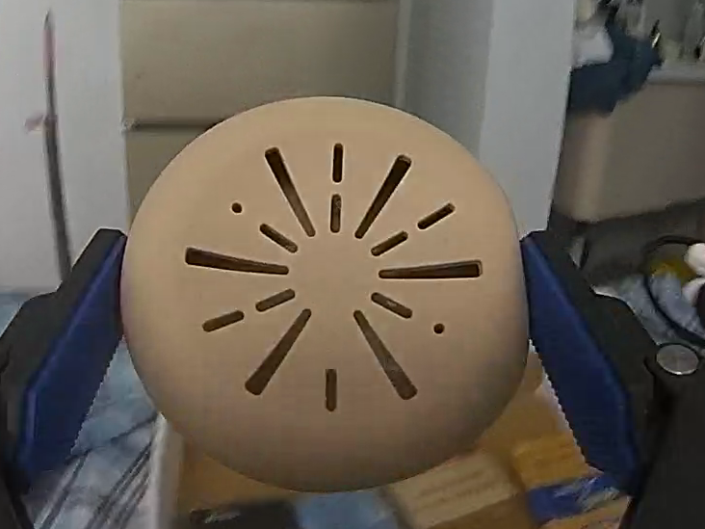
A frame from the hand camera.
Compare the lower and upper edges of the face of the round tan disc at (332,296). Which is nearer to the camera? Lower
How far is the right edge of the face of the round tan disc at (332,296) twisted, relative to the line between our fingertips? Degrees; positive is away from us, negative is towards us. 1
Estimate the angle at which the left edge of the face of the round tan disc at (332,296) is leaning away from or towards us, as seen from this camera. 3° towards
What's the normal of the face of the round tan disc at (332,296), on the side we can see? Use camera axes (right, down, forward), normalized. x=0.07, y=-0.27, z=-0.96
